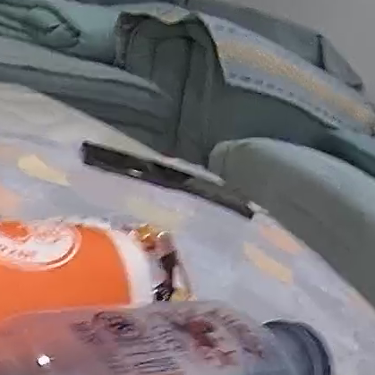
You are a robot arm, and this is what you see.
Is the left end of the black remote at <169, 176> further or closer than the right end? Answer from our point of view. closer
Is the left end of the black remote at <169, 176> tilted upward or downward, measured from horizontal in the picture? upward
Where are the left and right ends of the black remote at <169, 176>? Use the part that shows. <80, 152> and <255, 207>
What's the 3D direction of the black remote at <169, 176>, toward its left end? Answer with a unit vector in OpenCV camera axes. x=-0.91, y=-0.23, z=-0.33
